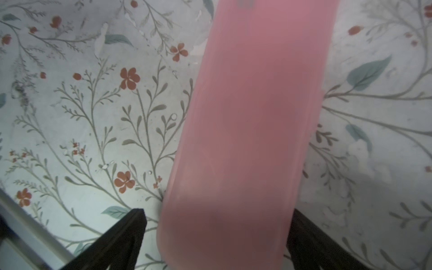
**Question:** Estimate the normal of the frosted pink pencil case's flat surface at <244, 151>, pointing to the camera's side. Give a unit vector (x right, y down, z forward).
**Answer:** x=-0.11, y=-0.11, z=-0.99

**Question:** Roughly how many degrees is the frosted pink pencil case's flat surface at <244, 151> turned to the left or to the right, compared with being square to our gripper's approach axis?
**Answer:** left by 8 degrees

